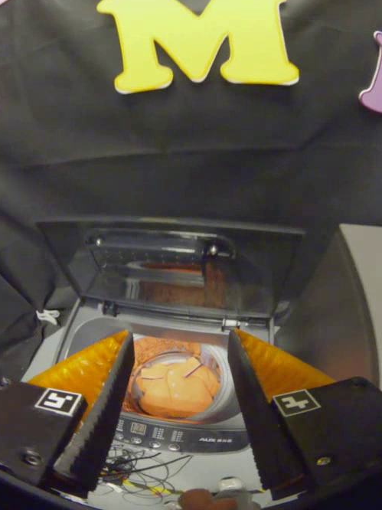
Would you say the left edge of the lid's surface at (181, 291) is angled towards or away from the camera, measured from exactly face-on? Away from the camera.
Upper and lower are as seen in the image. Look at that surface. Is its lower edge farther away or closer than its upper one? Farther away.
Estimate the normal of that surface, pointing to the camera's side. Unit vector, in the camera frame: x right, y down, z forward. [-0.15, 0.70, -0.69]
